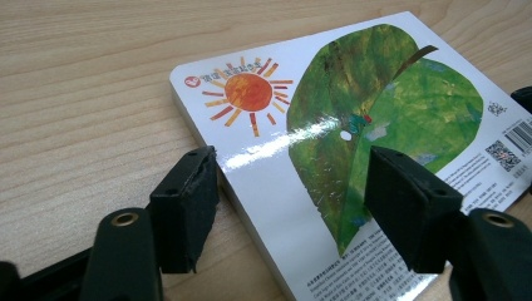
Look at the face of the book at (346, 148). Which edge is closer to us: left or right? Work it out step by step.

Normal (right, down, forward): x=0.18, y=-0.48, z=-0.86
Result: Left.

